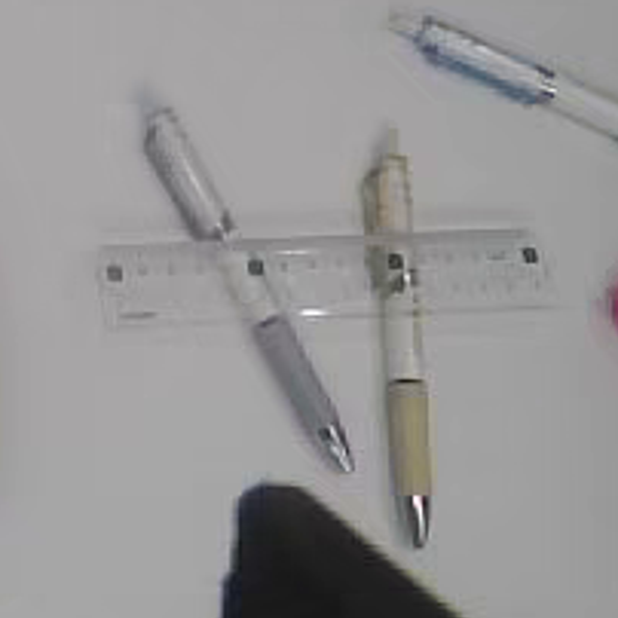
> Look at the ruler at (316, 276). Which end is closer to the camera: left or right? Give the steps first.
Ends: left (101, 288); right (553, 263)
Axis, right to left (right, down, forward): x=-0.89, y=0.07, z=-0.45
Result: The left end.
